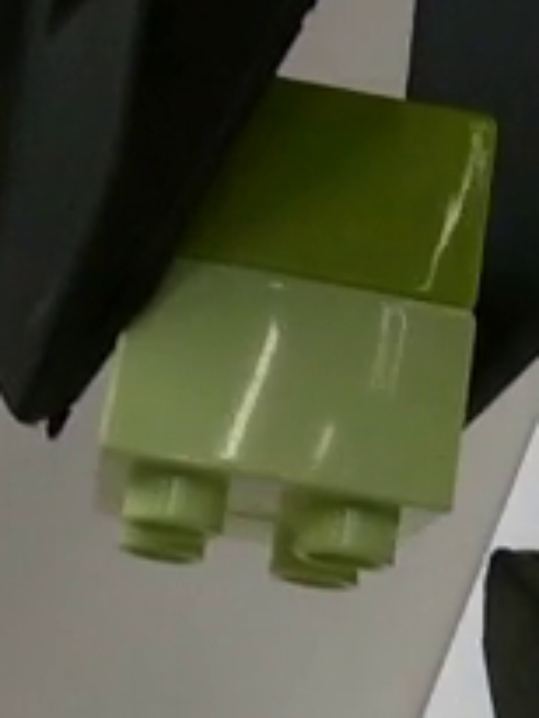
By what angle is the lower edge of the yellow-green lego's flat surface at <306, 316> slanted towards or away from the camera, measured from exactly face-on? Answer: Towards by 7 deg.
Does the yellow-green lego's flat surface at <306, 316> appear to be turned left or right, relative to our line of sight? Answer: Right.
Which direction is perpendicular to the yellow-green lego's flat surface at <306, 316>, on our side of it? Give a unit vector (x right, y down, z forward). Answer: (0.19, -0.09, -0.98)
